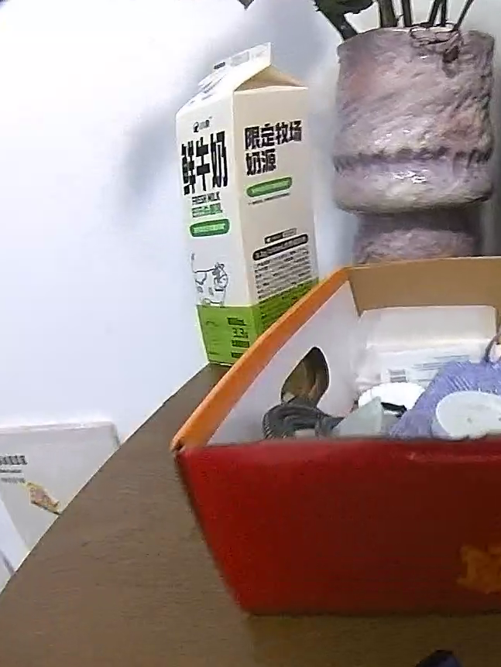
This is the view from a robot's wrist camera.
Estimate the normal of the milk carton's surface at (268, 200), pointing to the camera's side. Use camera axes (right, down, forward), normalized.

(0.62, 0.08, -0.78)

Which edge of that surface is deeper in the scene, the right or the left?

Right.

